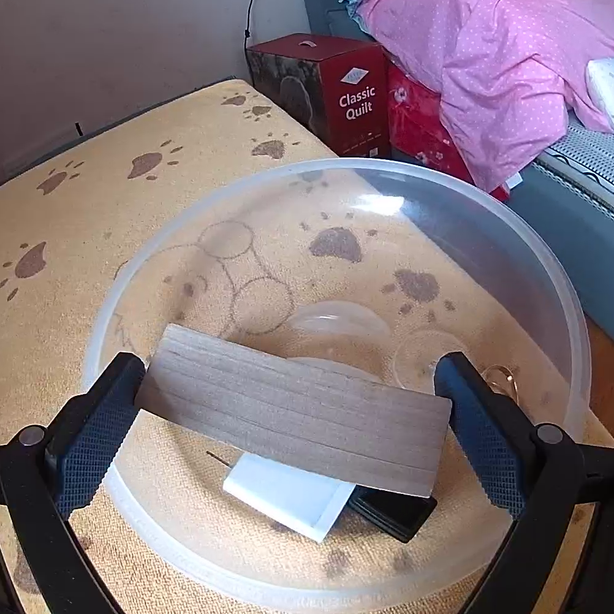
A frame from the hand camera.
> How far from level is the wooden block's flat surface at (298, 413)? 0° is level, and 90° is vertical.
12 degrees
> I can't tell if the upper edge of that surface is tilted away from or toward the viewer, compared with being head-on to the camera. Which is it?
away
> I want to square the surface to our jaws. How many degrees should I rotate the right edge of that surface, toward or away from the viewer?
turn it away from the viewer by 4 degrees
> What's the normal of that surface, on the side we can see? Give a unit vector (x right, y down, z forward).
(-0.04, -0.42, -0.91)
